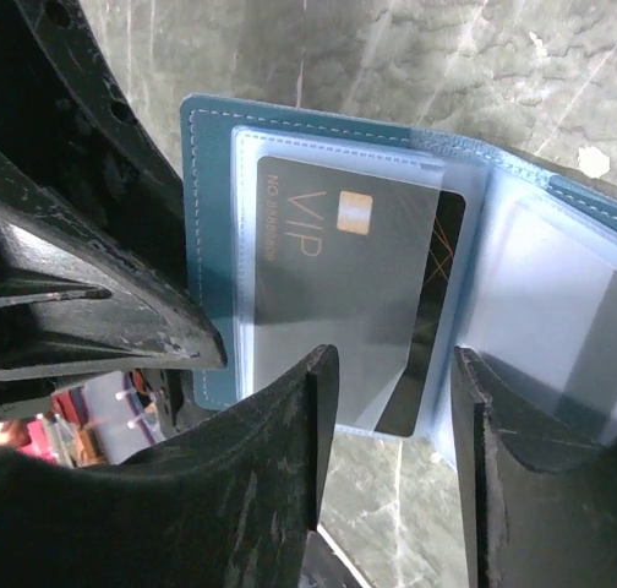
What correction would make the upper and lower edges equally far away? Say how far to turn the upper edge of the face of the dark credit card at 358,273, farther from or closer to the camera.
turn it 25° farther from the camera
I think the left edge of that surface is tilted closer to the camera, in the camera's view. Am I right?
no
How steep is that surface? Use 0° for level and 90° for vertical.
38°
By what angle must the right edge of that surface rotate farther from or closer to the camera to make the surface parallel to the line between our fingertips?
turn it 8° farther from the camera
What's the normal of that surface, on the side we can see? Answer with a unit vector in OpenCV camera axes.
[-0.31, 0.44, -0.84]
